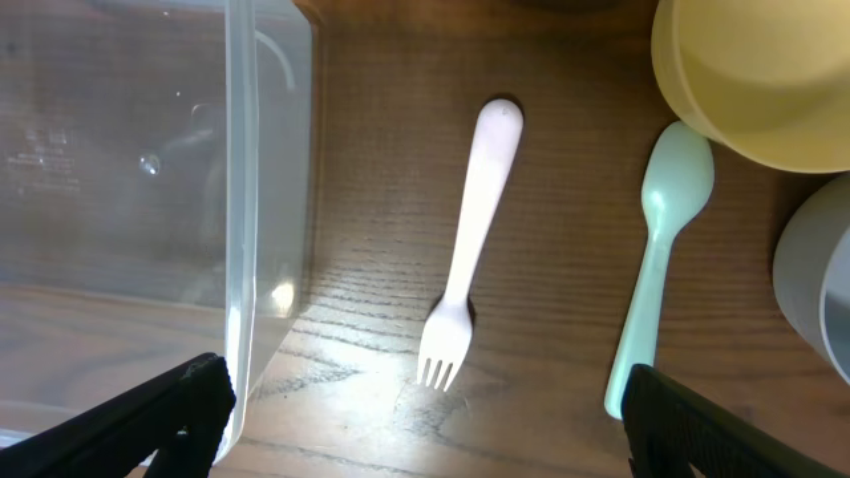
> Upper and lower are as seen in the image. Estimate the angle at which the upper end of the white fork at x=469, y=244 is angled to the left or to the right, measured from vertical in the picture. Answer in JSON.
{"direction": "right", "degrees": 14}
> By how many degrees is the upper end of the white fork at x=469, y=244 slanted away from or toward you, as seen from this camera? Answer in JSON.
{"direction": "toward", "degrees": 13}
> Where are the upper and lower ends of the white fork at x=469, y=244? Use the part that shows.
x=505, y=98 and x=433, y=388
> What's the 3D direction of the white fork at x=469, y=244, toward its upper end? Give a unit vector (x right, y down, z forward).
[0.22, -0.95, -0.21]
